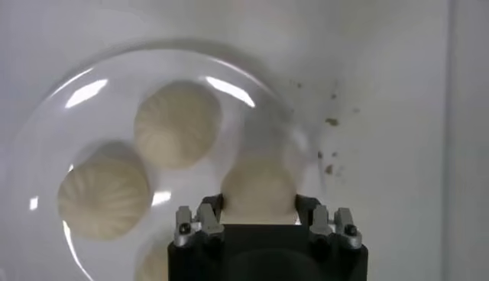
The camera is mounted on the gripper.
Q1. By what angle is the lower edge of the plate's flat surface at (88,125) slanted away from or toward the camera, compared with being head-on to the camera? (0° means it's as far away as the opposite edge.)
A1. 0°

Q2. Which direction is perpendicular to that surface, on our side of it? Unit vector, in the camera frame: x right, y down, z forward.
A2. [0.14, 0.05, -0.99]

